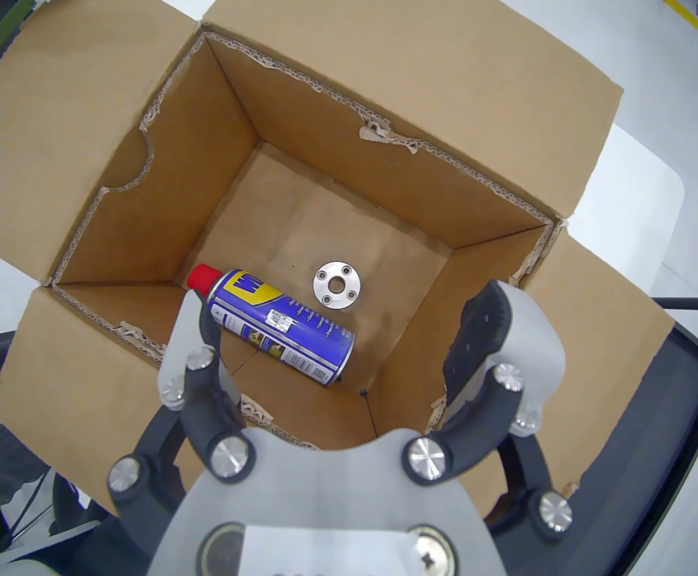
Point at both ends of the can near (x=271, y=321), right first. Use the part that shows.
(x=345, y=364) and (x=191, y=272)
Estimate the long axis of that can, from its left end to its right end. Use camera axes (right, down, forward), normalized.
(0.86, 0.51, 0.05)
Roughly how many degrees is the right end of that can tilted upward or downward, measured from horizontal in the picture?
Down by 31°
